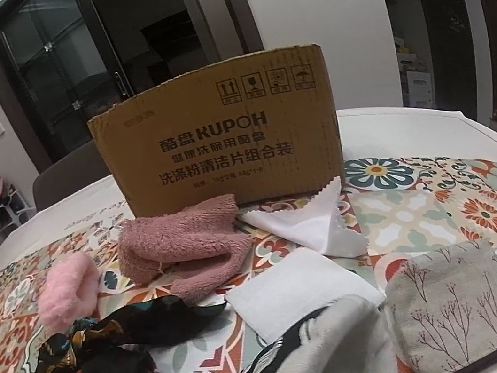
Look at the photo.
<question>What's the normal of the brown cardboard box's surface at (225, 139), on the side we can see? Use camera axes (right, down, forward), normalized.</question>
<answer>(-0.07, 0.43, -0.90)</answer>
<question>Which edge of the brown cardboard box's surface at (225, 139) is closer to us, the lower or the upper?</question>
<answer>Upper.</answer>
